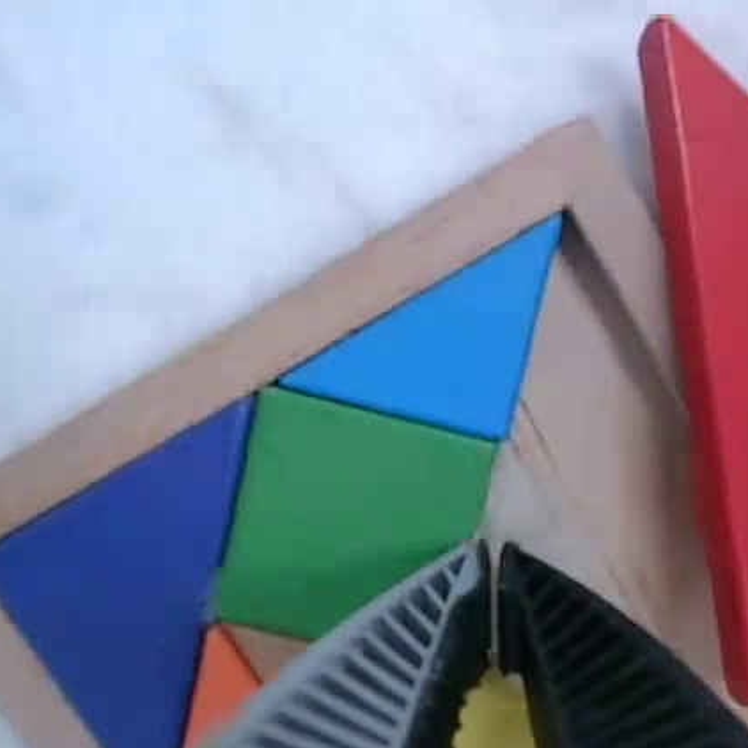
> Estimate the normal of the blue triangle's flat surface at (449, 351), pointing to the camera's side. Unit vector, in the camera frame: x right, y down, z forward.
x=-0.16, y=-0.02, z=-0.99
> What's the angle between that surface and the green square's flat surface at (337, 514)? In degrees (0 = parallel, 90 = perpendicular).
1 degree
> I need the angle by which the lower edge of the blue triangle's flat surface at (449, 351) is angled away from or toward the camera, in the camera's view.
toward the camera by 3 degrees
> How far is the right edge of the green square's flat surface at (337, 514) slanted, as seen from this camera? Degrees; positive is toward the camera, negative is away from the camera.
11
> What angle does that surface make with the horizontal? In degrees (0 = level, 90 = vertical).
1 degree
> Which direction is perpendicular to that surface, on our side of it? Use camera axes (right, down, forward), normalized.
x=-0.15, y=-0.02, z=-0.99
